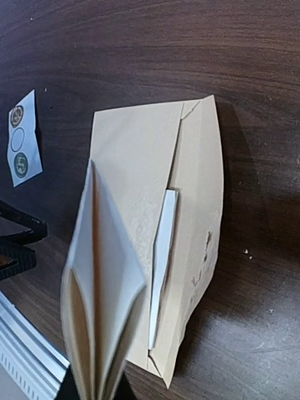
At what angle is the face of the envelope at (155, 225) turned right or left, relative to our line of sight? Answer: 32° left.
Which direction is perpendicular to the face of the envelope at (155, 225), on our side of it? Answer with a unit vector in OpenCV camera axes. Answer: [-0.54, -0.04, -0.84]
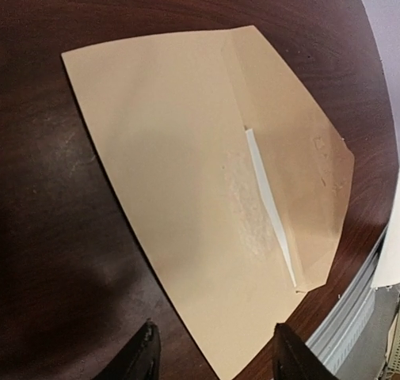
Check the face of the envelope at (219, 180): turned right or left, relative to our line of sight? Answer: Right.
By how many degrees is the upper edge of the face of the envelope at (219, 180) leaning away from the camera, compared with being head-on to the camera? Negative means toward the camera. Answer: 3
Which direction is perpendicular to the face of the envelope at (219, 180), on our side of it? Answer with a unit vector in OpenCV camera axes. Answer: [0.60, -0.01, -0.80]
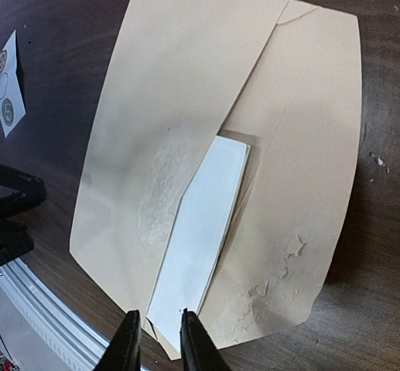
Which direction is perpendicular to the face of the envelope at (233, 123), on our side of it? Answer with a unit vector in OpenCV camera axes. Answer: [-0.46, 0.16, -0.87]
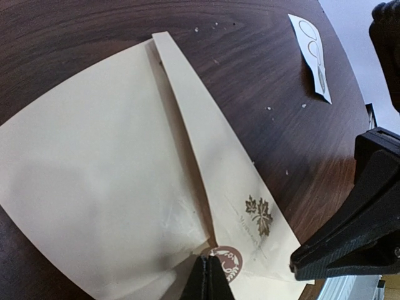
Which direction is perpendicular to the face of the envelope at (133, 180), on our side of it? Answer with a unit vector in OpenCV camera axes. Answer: [0.54, -0.15, -0.83]
